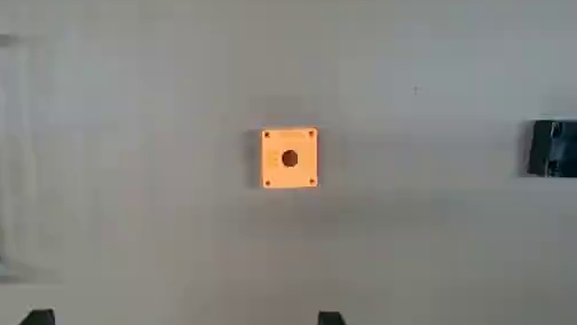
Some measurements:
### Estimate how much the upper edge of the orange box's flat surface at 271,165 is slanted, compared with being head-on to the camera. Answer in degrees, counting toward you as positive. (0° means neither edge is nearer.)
6

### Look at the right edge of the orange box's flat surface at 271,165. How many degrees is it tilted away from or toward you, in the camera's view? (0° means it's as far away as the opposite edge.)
9° away from me

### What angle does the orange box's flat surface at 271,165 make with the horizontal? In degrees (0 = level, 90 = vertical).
0°

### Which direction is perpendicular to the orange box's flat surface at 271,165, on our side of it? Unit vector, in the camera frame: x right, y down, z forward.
[0.19, 0.10, -0.98]

